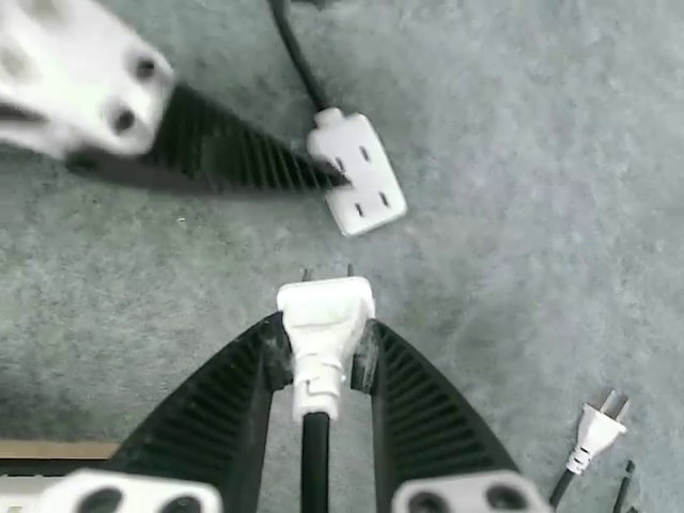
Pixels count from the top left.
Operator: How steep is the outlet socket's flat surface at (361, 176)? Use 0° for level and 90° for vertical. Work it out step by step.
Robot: Normal (right, down, forward): (0.12, 0.04, -0.99)
Up: (0.23, 0.12, -0.97)
Result: 8°
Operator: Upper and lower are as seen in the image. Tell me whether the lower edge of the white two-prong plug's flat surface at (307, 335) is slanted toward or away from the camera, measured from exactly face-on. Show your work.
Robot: Normal (right, down, forward): (-0.03, -0.62, -0.78)
Result: Toward
